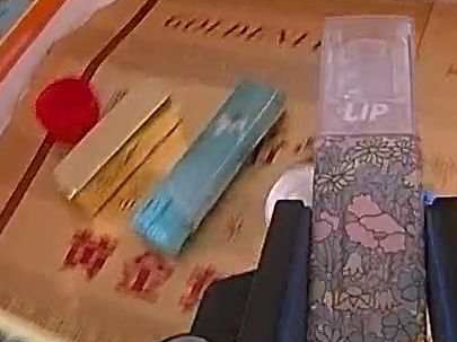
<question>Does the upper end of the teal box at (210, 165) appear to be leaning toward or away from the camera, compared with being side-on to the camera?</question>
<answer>Away from the camera.</answer>
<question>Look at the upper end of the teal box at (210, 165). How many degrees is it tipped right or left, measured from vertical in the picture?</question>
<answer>Right by 38 degrees.</answer>
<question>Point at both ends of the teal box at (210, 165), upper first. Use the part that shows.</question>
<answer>(273, 83) and (148, 246)</answer>
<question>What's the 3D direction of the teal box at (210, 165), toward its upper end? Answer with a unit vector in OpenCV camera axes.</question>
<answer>[0.57, -0.75, 0.35]</answer>
